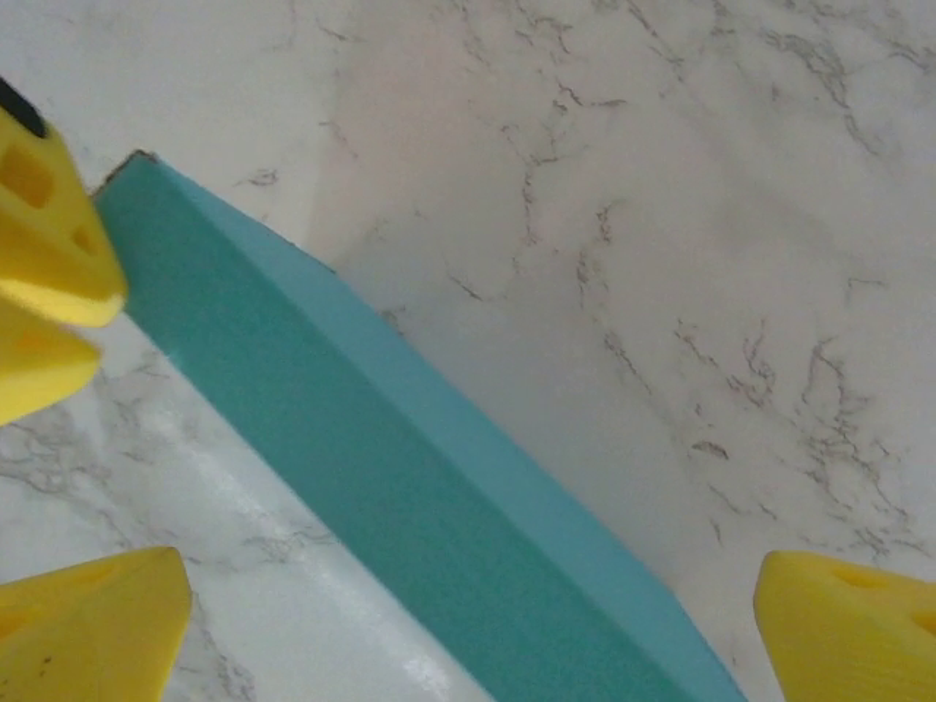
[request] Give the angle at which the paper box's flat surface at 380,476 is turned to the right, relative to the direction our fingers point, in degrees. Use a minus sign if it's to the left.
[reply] -4
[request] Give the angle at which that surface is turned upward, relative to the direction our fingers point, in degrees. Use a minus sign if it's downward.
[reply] 25
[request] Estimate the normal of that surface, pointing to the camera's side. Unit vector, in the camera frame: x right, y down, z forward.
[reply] [-0.07, -0.02, -1.00]
